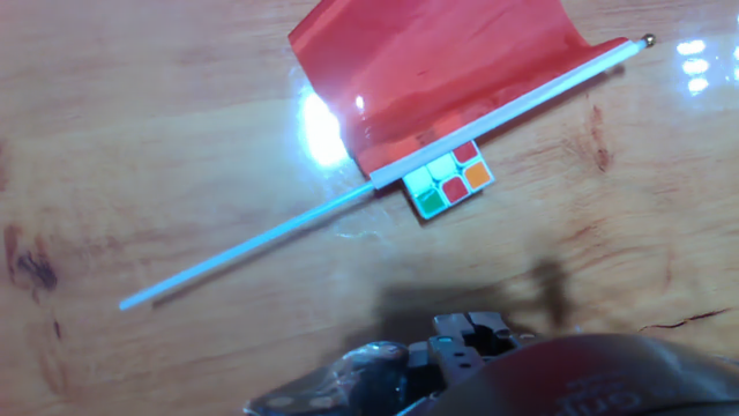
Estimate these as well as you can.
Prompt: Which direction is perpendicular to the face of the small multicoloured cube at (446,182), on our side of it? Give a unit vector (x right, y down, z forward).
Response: x=0.01, y=0.03, z=-1.00

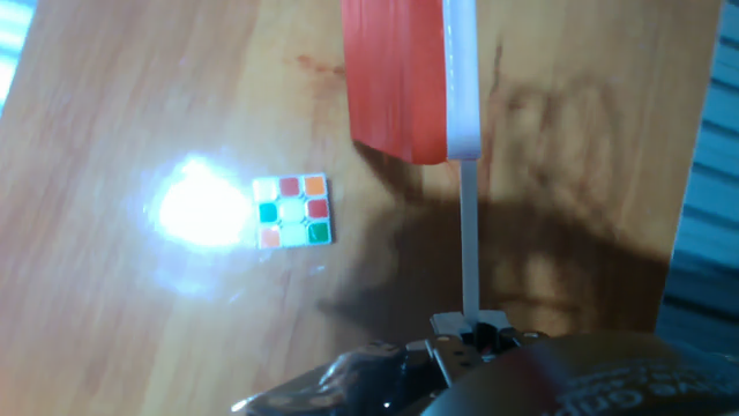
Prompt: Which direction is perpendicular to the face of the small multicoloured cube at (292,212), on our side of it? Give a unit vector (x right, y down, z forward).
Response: x=0.19, y=-0.03, z=-0.98

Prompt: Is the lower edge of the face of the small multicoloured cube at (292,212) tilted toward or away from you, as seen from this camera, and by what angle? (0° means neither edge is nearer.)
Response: 1° toward

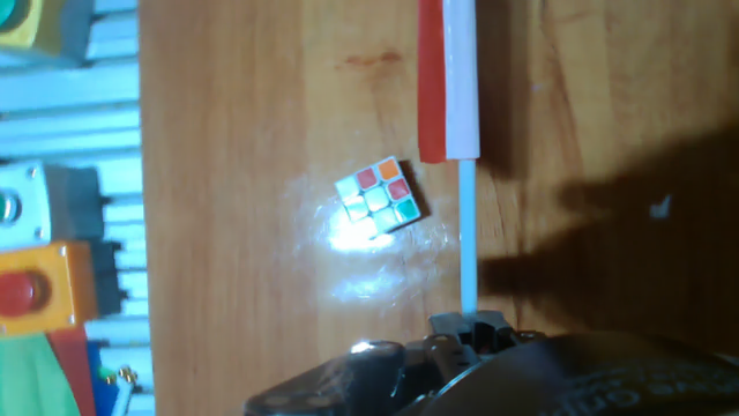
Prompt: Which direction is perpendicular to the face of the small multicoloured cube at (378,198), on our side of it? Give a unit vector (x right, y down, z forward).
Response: x=-0.12, y=-0.03, z=-0.99

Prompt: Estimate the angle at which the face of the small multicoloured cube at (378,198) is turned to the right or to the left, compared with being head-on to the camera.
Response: 6° left

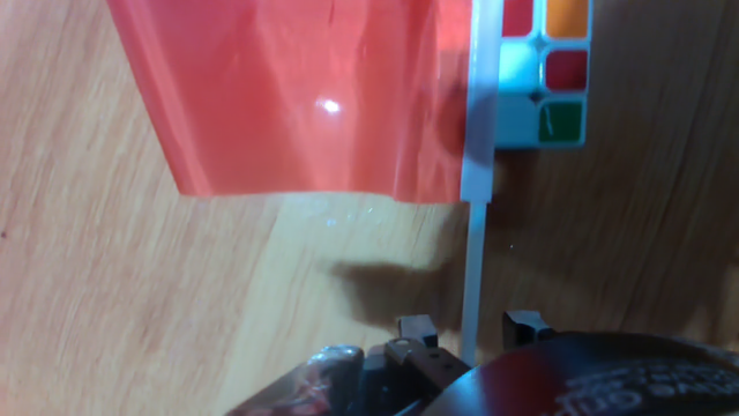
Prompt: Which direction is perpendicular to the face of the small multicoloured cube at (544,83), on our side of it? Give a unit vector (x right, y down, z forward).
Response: x=-0.03, y=0.18, z=-0.98

